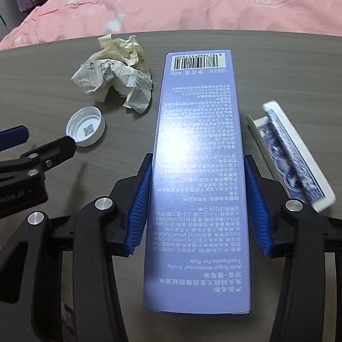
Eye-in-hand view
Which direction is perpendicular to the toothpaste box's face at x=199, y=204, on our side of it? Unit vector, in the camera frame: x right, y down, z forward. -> (-0.19, -0.39, -0.90)
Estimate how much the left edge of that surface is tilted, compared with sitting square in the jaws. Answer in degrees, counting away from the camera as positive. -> 6
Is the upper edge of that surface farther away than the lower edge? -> Yes
